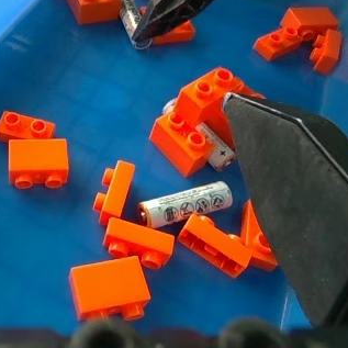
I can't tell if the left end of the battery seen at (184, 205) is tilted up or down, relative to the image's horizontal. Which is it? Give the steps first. Ends: left (140, 218); right (230, 191)
Result: down
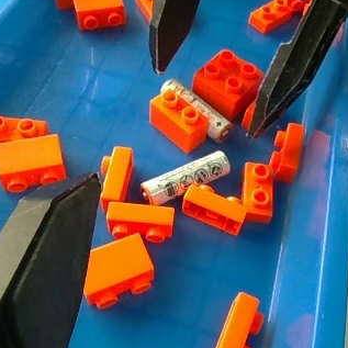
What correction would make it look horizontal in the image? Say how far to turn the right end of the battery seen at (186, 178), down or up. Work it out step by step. Ends: right (228, 160); left (143, 197)
Result: turn it 24 deg down
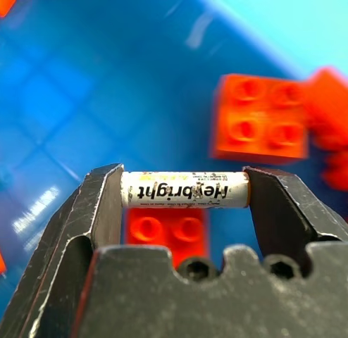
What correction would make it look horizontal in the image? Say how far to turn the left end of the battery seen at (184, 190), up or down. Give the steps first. Ends: left (121, 188); right (249, 191)
Result: turn it 1 deg down
